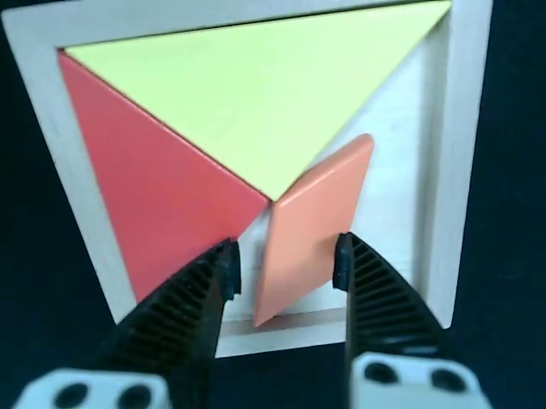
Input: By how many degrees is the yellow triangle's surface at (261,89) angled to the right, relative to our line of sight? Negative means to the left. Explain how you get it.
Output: Normal (right, down, forward): x=0.02, y=0.38, z=-0.93
Result: 0
